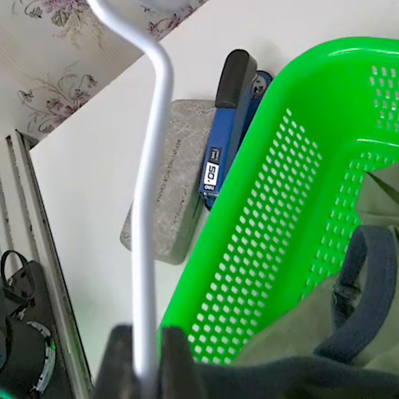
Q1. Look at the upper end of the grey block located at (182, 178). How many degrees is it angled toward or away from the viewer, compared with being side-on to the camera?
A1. away from the viewer by 22°

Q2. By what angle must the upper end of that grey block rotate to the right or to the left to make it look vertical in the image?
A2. turn it to the left by 6°

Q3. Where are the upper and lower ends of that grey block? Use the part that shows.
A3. (191, 97) and (172, 264)

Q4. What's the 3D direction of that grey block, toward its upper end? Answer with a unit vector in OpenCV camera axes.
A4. x=0.11, y=-0.94, z=0.33

